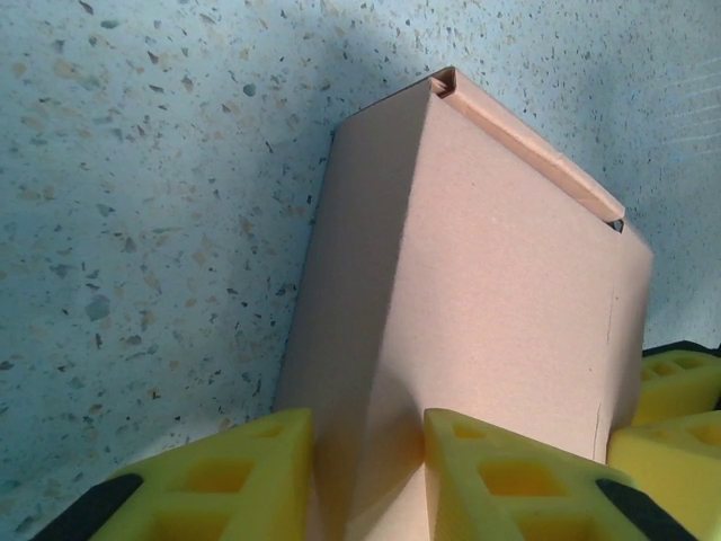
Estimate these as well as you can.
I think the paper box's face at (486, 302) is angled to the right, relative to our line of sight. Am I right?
yes
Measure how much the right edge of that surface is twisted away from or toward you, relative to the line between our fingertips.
away by 39°
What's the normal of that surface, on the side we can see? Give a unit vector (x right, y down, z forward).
(0.61, 0.01, -0.79)
